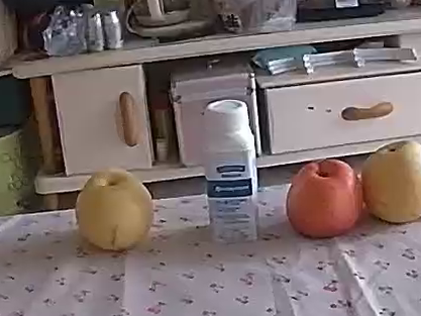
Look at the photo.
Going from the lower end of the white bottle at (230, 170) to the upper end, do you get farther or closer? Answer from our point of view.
Closer
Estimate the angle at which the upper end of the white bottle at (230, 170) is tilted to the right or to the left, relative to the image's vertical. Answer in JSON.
{"direction": "left", "degrees": 3}
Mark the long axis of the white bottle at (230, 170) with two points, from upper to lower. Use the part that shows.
(226, 99) and (234, 241)
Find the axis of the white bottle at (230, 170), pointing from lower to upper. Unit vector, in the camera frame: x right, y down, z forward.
x=-0.06, y=-0.96, z=-0.27
